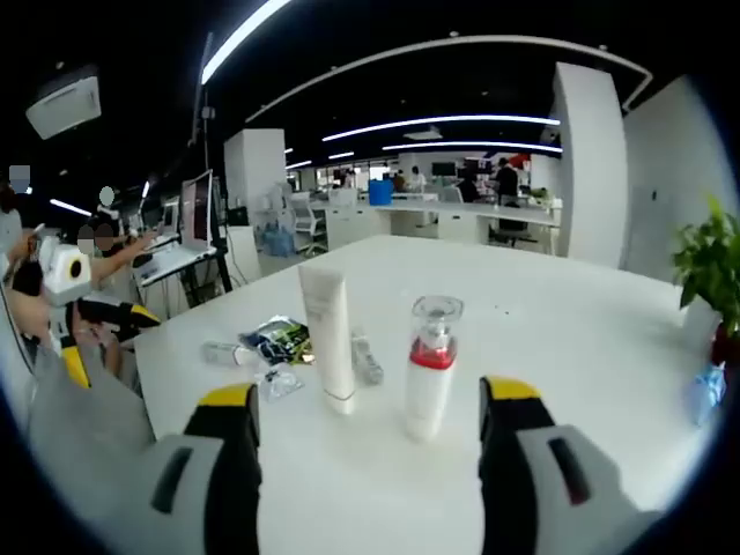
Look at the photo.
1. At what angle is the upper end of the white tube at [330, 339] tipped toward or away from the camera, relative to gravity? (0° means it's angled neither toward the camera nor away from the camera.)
away from the camera by 3°
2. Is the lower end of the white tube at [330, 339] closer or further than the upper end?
further
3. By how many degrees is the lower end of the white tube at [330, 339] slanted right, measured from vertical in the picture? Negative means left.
10
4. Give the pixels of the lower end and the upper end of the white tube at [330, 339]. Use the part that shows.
[345, 414] and [319, 262]
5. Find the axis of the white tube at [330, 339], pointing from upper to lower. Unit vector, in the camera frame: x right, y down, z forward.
x=0.07, y=0.95, z=0.30
